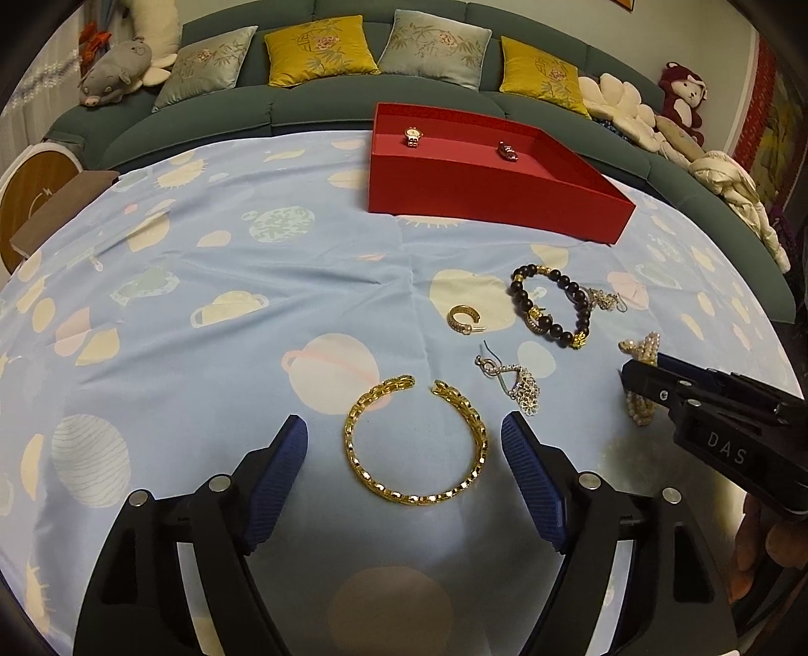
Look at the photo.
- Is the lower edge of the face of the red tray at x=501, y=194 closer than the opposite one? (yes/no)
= No
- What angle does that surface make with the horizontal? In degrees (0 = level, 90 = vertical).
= 89 degrees
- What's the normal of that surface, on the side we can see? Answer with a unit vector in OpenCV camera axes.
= (0.06, 0.79, -0.61)
